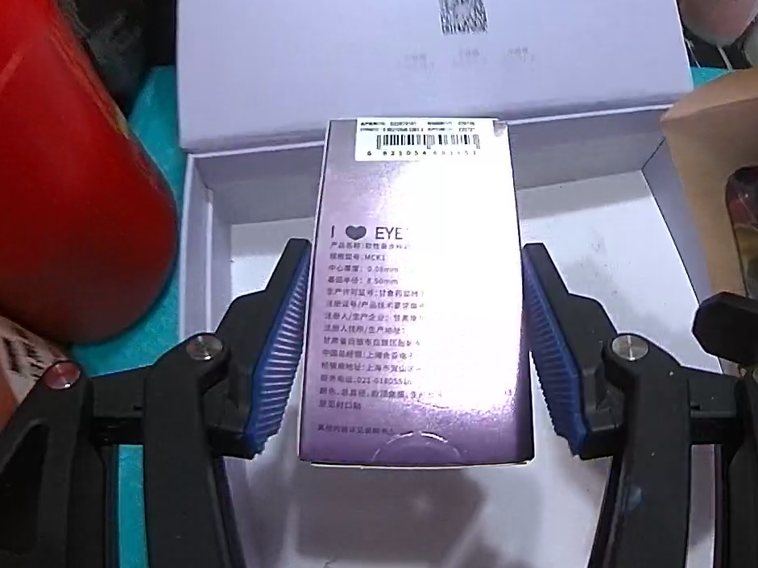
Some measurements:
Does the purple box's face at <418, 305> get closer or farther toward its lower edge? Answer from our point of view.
closer

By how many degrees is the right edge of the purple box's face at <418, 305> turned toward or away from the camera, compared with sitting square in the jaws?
0°

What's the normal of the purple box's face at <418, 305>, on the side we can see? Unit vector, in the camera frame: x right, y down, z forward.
[-0.04, -0.30, -0.95]

